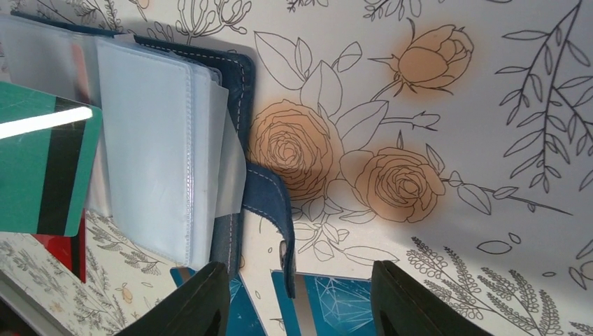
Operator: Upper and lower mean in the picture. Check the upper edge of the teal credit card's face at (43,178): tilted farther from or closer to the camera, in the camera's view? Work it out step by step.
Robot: Normal (right, down, forward): (0.29, 0.57, -0.77)
Result: Closer
